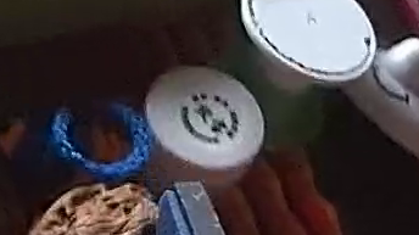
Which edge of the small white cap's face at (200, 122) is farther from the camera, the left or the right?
Right
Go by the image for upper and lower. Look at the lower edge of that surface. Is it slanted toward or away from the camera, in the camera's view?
Toward
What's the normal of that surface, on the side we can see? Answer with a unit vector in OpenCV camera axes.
(0.30, -0.57, -0.77)
